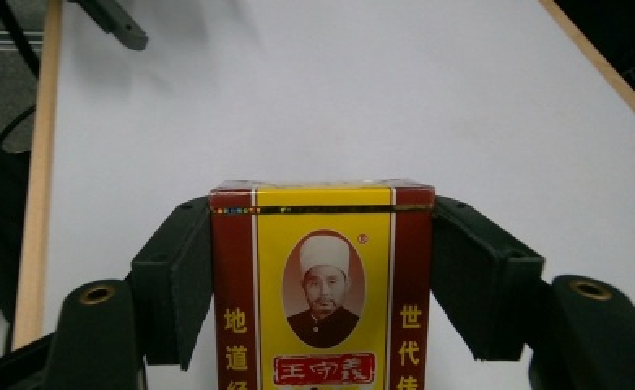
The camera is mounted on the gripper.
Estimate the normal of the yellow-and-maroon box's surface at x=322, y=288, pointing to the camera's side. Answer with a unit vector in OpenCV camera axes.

x=0.10, y=0.14, z=-0.98

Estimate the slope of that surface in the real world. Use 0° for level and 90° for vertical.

38°

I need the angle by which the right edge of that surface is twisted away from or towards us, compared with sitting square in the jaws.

1° away

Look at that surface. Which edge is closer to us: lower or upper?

upper

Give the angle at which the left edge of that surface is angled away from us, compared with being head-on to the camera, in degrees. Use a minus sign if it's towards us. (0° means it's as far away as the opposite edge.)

-7

